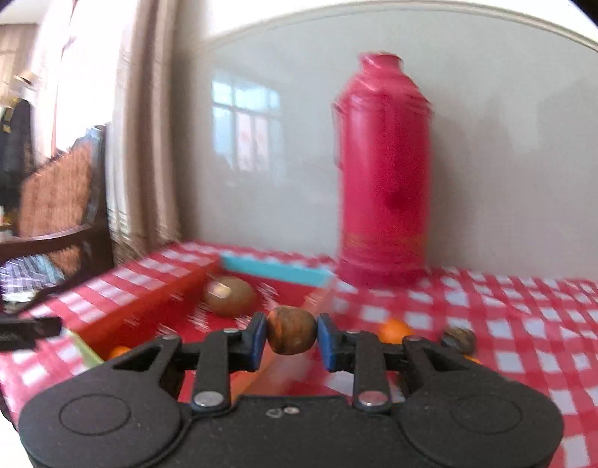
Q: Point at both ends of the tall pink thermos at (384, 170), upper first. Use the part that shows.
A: (378, 52) and (378, 289)
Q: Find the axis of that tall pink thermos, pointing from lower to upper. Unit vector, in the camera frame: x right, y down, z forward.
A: x=-0.03, y=-0.96, z=-0.27
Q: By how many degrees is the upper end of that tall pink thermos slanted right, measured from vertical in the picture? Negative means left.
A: 0
